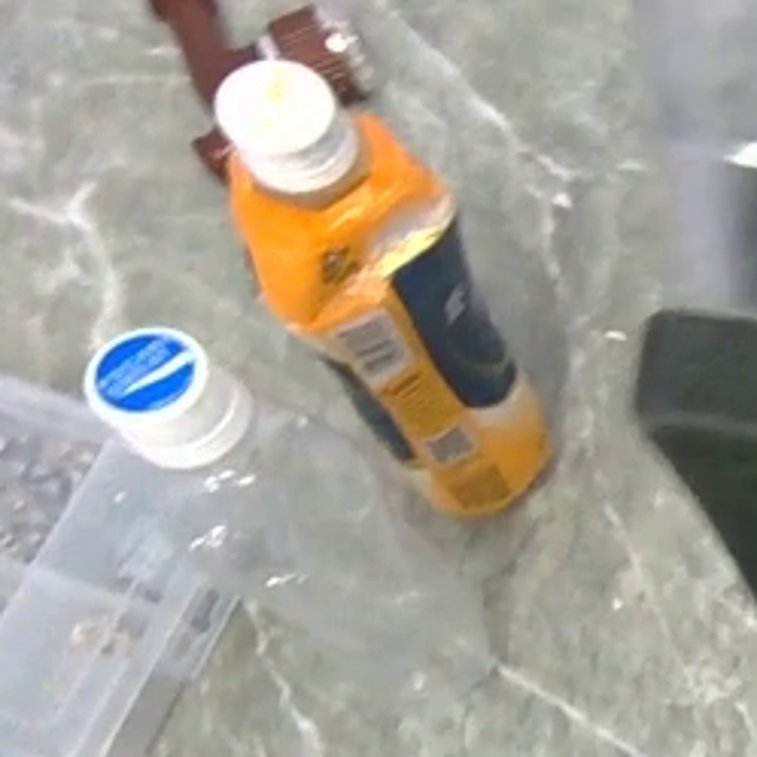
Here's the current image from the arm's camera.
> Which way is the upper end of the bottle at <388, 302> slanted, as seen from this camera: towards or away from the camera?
Towards the camera.
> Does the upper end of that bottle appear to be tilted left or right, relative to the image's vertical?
Left.
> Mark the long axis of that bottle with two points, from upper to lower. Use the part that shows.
<253, 63> and <504, 508>
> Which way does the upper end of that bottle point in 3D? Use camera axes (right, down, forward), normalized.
(-0.30, -0.55, -0.78)
